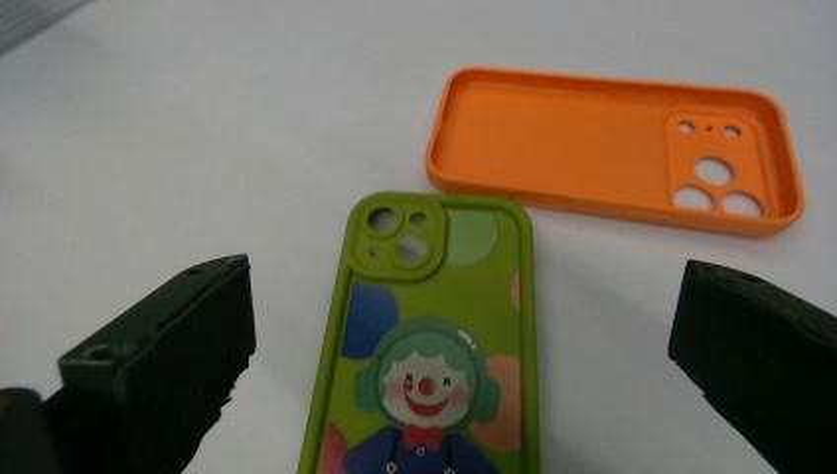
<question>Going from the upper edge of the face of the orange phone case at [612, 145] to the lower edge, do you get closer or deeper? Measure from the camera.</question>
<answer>closer</answer>
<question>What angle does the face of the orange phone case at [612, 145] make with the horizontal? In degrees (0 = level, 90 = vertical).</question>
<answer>1 deg</answer>
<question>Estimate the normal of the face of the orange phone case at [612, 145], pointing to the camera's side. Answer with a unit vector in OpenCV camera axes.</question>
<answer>(-0.08, -0.47, -0.88)</answer>
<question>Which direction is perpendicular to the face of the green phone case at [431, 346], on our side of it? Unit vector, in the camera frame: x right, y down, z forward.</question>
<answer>(-0.06, -0.49, -0.87)</answer>
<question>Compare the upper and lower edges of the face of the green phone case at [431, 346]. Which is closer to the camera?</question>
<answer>the lower edge</answer>
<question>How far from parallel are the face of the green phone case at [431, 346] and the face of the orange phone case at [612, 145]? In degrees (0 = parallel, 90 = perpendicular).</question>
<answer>1 deg</answer>
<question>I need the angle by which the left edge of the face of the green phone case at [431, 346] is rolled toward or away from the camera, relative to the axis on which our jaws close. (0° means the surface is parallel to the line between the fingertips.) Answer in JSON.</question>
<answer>{"direction": "away", "degrees": 4}</answer>
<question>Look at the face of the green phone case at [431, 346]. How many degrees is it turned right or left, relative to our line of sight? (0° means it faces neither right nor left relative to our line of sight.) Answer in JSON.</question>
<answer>{"direction": "left", "degrees": 2}</answer>
